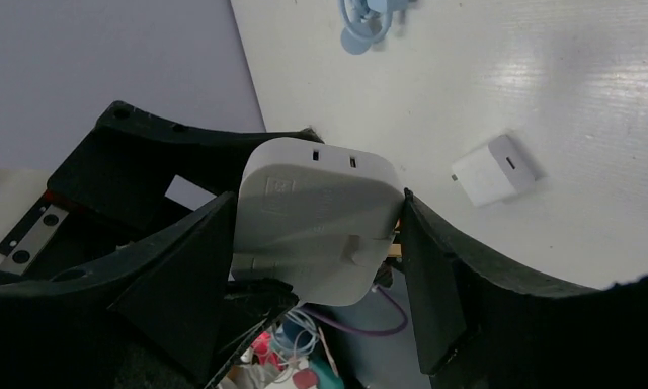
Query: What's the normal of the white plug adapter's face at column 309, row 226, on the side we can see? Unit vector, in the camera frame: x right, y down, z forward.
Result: x=0.06, y=0.54, z=-0.84
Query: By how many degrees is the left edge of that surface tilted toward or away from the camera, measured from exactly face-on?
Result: 2 deg toward the camera
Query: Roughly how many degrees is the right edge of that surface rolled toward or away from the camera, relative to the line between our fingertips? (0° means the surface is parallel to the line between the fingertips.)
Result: 5 deg away from the camera
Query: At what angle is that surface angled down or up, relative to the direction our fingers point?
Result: 23 deg up
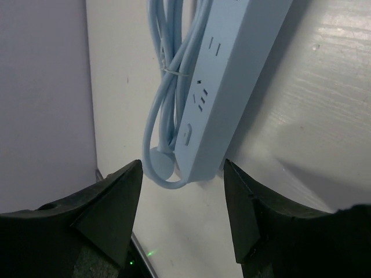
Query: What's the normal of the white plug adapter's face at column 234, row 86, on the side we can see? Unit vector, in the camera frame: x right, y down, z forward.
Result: x=0.26, y=0.64, z=-0.73
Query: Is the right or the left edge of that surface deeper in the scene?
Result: the right edge
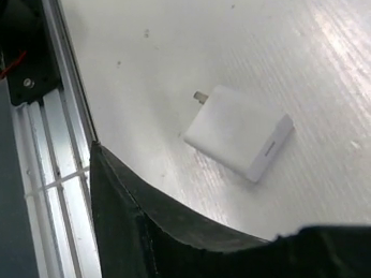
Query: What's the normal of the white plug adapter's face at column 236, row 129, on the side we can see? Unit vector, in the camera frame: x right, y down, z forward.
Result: x=-0.35, y=-0.25, z=-0.90
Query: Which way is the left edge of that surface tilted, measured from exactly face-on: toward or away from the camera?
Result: away from the camera
